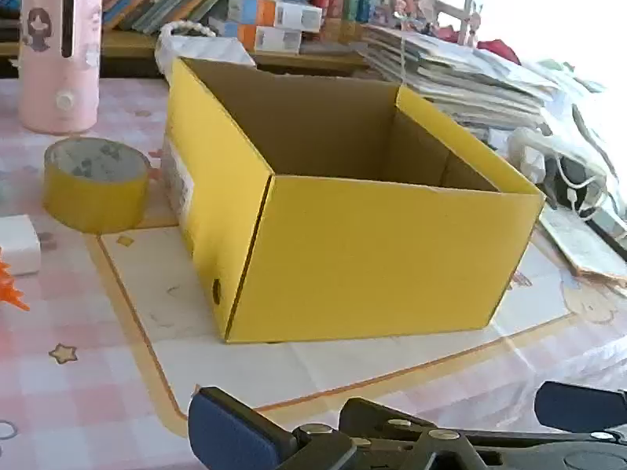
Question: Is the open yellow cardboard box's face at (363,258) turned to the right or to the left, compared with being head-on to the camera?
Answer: To the right

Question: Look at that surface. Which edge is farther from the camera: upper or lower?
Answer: The lower edge

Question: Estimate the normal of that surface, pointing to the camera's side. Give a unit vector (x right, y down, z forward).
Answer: (0.40, 0.55, -0.73)

